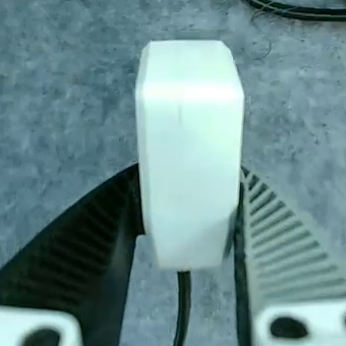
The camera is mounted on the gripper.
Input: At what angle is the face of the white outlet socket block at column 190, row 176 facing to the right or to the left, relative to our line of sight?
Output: right by 4°
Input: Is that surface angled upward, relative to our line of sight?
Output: no
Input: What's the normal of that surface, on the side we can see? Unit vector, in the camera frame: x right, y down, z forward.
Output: x=0.02, y=0.59, z=-0.81
